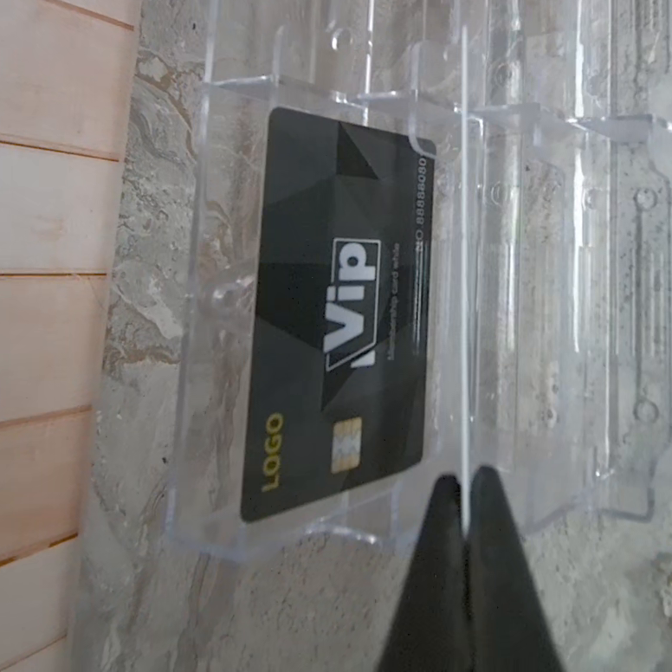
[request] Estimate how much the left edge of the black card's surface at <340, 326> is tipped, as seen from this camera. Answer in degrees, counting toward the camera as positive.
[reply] 38
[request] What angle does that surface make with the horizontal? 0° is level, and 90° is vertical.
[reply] 76 degrees
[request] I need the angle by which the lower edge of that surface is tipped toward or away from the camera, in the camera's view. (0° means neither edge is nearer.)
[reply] 11 degrees away
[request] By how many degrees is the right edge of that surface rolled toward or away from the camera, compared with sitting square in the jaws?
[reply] 48 degrees away
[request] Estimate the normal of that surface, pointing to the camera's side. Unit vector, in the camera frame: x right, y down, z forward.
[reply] (0.60, 0.16, -0.79)
